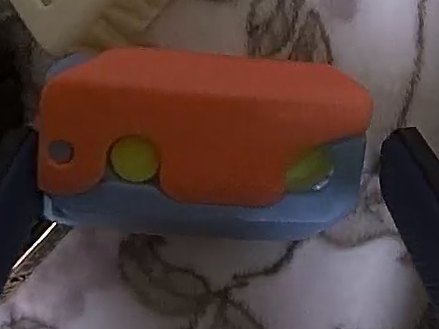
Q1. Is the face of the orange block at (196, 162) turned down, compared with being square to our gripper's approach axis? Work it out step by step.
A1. Normal (right, down, forward): [0.11, 0.30, -0.95]
Fingers: [-0.01, -0.55, 0.83]
Result: no

